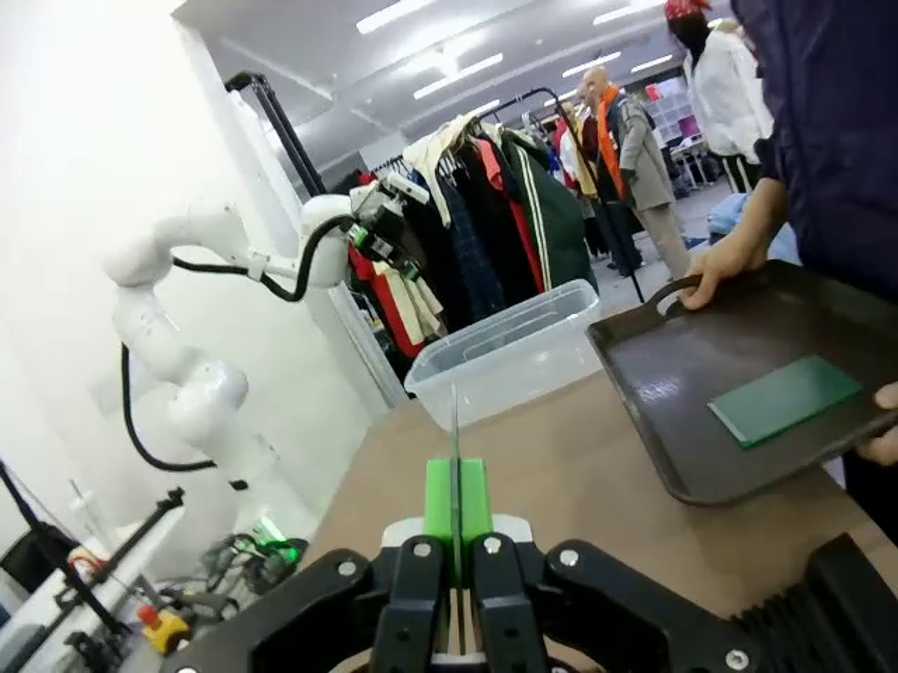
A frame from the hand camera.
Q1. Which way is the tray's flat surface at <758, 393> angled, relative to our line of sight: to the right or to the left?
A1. Left

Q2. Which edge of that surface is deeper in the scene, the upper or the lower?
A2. Upper

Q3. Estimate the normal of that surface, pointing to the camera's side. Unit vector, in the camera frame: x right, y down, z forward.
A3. x=-0.45, y=-0.87, z=-0.19

